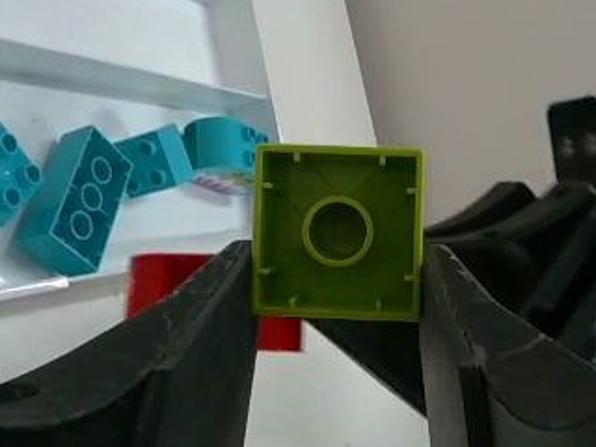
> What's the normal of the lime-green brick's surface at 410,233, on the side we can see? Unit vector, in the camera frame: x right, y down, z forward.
[-0.17, -0.05, -0.98]
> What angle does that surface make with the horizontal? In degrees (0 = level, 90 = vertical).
73°
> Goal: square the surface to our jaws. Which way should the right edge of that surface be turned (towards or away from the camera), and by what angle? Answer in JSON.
{"turn": "away", "degrees": 4}
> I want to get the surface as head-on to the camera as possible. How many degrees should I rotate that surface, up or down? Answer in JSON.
{"turn": "down", "degrees": 2}
